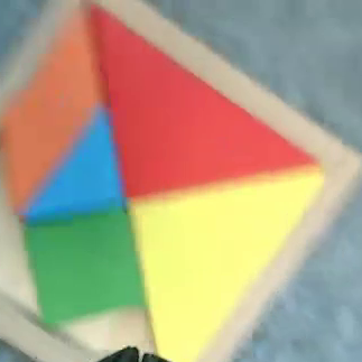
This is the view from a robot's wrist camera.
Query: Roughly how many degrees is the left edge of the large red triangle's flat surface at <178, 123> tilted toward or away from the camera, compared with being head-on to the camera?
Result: 4° toward.
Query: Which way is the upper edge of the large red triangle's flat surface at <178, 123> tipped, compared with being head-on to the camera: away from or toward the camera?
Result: Away.
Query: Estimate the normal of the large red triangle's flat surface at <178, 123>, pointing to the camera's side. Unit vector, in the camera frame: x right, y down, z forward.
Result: x=0.07, y=-0.17, z=-0.98
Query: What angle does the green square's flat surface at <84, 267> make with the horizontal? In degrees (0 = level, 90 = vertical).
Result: 1°.
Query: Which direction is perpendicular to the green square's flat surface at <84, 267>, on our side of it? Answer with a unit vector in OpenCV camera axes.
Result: x=0.06, y=-0.14, z=-0.99
